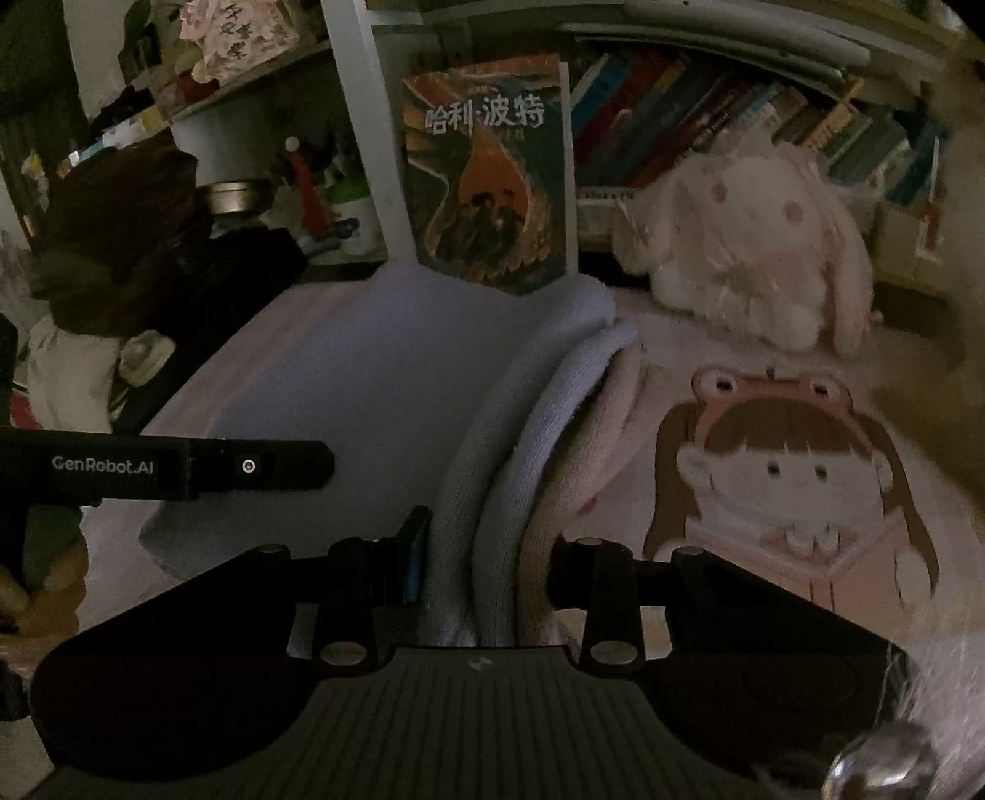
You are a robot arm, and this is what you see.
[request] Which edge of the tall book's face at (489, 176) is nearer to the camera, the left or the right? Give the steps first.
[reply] Normal (right, down, forward): x=-0.48, y=0.46, z=-0.75
Result: Right
